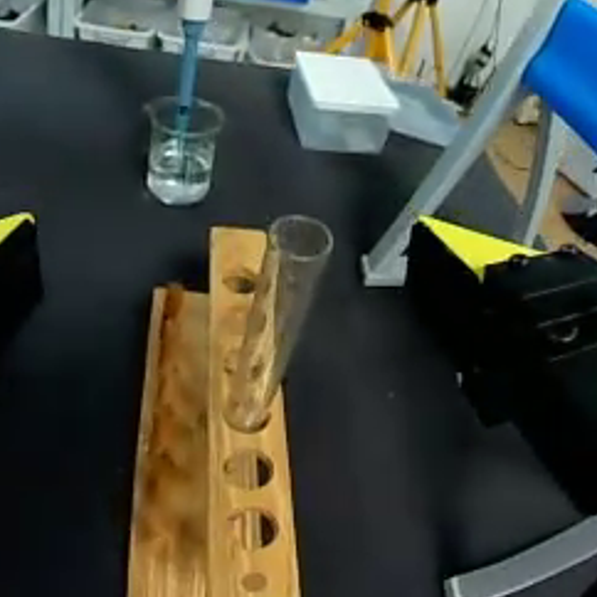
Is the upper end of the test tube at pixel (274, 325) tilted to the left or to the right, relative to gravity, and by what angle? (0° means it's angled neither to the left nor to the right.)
1° to the left.
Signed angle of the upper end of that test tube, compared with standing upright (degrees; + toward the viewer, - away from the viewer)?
0
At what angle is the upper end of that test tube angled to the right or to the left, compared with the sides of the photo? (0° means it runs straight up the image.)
19° to the right.
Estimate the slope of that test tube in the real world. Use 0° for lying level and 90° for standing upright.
89°.
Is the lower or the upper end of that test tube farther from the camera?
The lower end.
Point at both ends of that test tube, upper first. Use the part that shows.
(309, 218) and (235, 429)
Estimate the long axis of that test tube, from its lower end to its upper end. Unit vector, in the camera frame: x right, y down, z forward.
x=0.21, y=-0.63, z=-0.75
